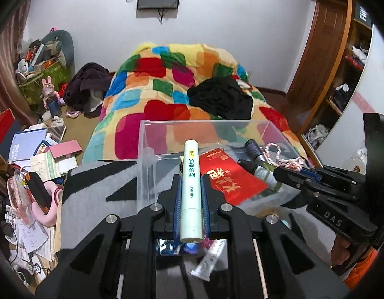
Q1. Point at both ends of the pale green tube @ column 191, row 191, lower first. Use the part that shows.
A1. column 191, row 242 and column 191, row 139

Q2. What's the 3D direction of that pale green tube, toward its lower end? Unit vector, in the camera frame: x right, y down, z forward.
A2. x=0.00, y=0.61, z=-0.79

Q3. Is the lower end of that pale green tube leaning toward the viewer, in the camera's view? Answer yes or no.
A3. yes

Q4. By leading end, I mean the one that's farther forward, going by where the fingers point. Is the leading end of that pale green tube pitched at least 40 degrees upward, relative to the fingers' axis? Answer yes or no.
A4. no

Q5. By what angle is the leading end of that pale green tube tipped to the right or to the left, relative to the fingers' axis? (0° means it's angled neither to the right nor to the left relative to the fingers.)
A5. 0 degrees

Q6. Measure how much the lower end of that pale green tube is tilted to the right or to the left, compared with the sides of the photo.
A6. 0 degrees

